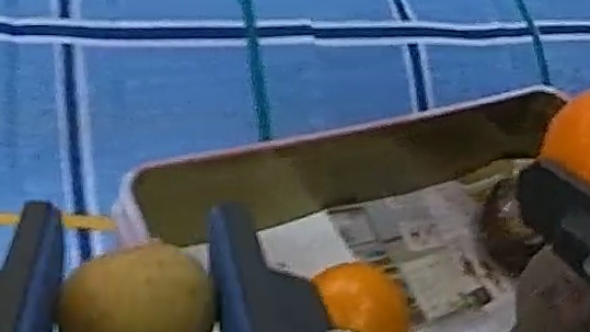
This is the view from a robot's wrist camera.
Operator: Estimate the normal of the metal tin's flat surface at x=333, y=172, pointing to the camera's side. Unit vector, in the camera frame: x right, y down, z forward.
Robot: x=0.46, y=0.67, z=-0.58
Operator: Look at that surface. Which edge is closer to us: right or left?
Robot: left
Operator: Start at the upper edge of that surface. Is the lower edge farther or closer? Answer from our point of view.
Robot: farther
